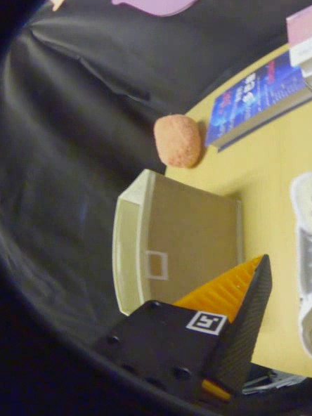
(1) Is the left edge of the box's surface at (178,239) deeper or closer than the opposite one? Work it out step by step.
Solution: Normal (right, down, forward): x=0.36, y=-0.16, z=-0.92
Result: Closer.
